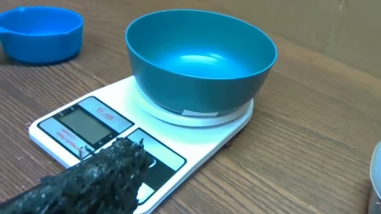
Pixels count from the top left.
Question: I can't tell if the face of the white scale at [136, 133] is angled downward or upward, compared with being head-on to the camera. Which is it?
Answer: Upward.

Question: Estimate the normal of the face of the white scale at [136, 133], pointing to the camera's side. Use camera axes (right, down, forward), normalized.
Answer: x=0.02, y=-0.73, z=-0.69

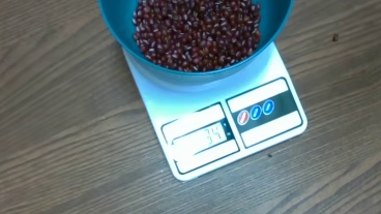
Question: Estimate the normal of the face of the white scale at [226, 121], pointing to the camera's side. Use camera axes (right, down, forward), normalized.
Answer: x=-0.01, y=-0.20, z=-0.98

